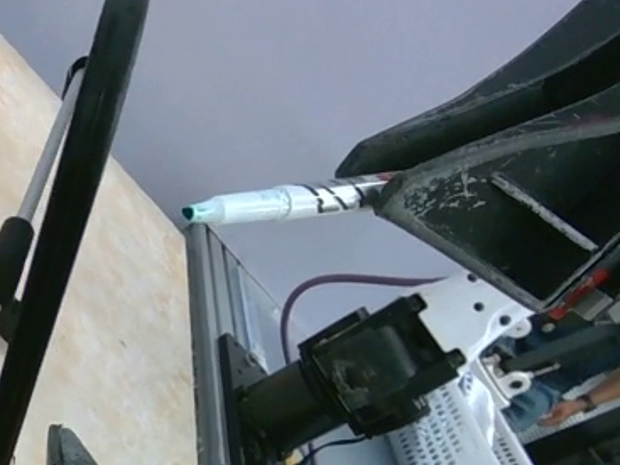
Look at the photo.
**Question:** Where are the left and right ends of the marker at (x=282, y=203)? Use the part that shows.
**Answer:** (x=183, y=216) and (x=391, y=189)

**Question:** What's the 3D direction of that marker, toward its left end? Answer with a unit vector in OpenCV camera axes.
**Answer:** x=-0.80, y=0.10, z=-0.59

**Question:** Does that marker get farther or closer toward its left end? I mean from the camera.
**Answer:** closer

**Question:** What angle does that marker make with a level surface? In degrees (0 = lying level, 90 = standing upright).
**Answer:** 40°

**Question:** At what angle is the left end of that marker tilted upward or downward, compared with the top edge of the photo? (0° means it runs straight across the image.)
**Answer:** down by 7°

